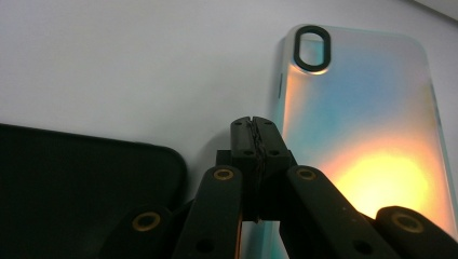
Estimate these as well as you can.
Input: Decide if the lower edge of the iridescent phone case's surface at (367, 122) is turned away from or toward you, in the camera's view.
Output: toward
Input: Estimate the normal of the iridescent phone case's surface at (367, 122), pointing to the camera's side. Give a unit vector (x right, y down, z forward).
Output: x=0.02, y=-0.41, z=-0.91
